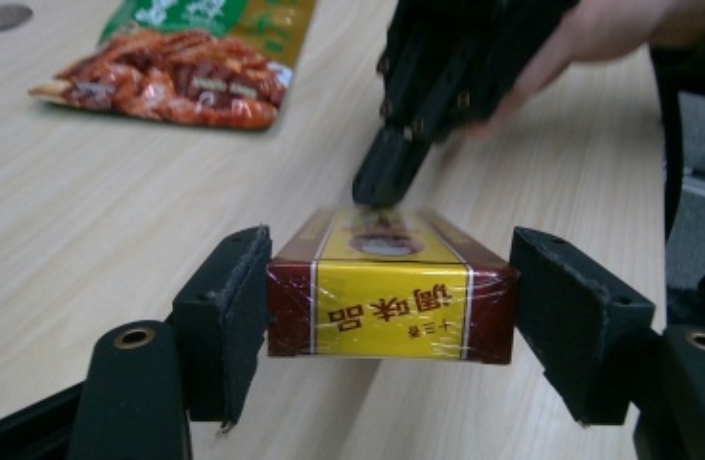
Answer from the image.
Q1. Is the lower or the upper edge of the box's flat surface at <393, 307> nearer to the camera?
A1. upper

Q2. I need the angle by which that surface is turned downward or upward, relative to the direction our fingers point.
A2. up by 6°

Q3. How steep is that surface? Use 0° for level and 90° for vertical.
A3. 48°

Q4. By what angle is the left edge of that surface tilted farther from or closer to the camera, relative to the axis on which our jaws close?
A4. farther by 1°

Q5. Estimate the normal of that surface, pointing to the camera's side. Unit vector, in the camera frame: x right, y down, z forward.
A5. [-0.03, 0.19, -0.98]

